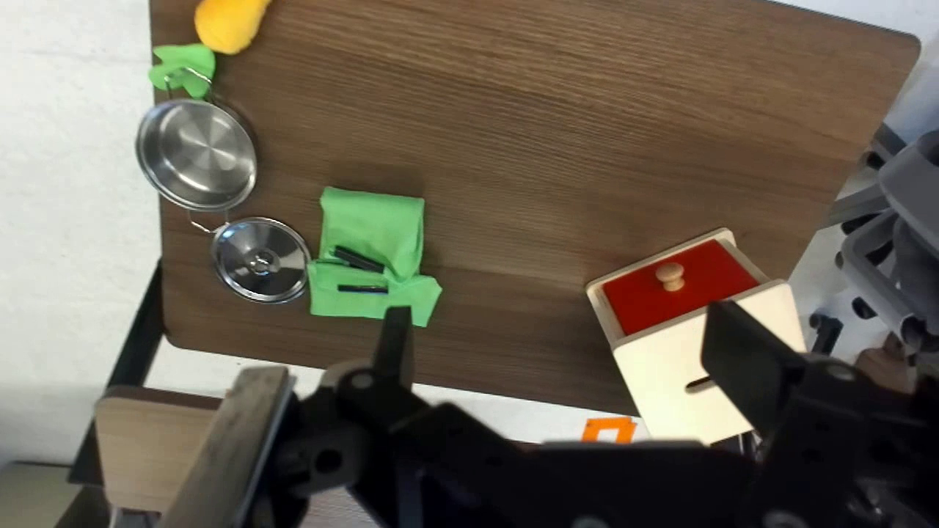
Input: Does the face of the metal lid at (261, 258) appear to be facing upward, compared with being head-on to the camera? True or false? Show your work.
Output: Normal (right, down, forward): [0.01, 0.45, -0.89]
Result: False.
